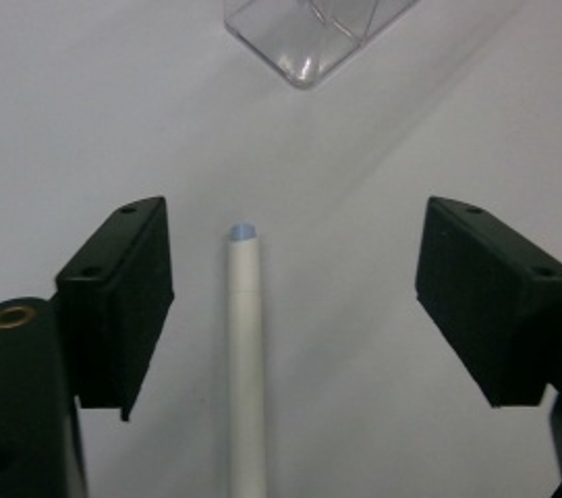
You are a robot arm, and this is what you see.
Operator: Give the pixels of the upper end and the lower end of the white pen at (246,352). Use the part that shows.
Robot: (243,225) and (250,497)
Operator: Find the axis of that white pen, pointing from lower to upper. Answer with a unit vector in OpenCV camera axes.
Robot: [-0.05, -0.95, 0.30]
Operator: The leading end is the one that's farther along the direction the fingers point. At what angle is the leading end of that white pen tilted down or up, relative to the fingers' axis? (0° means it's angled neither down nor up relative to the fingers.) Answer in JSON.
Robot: {"direction": "up", "degrees": 54}
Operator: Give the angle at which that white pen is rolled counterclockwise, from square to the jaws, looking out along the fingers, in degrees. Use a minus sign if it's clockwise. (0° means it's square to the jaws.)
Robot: 3
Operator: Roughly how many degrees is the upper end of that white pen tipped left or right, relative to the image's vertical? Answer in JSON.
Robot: {"direction": "left", "degrees": 1}
